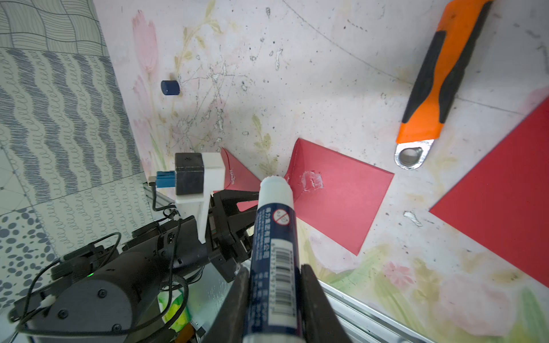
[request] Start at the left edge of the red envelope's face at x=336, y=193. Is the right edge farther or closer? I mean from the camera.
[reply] Closer.
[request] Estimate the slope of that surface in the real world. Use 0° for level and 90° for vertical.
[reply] 0°.
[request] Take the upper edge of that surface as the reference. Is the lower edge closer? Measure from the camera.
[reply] Nope.
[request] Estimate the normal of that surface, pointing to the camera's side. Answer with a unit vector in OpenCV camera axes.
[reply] (-0.60, 0.33, -0.73)
